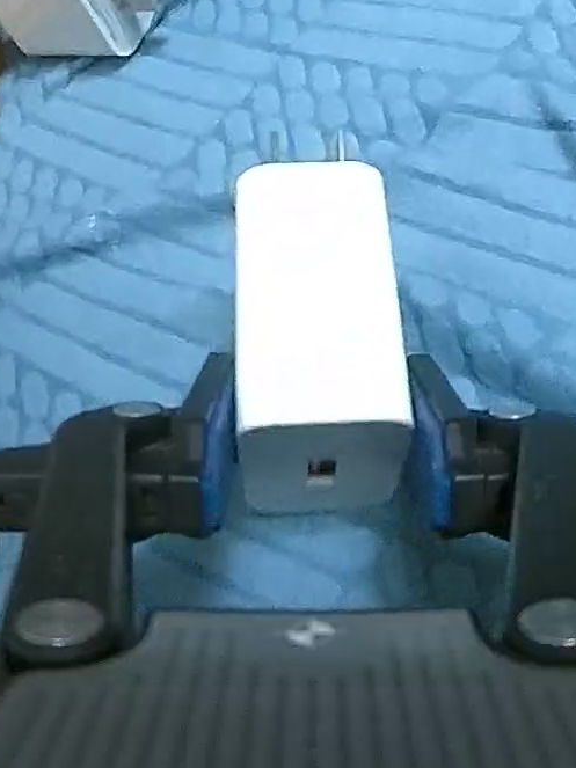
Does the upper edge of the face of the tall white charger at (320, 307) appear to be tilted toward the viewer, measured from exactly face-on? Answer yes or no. No.
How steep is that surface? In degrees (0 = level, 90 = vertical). 15 deg.
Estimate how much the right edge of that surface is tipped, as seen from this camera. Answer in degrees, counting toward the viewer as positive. 2
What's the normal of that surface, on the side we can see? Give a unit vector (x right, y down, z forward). (-0.06, -0.43, -0.90)
